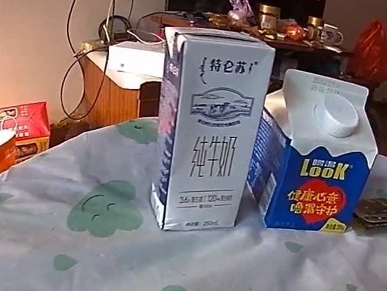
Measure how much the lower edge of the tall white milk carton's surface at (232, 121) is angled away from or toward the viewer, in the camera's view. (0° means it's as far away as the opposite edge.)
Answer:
26° away.
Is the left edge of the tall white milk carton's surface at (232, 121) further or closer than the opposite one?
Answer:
Closer.
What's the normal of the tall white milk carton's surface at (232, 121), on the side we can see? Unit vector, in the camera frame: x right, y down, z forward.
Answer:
[0.30, 0.45, -0.84]
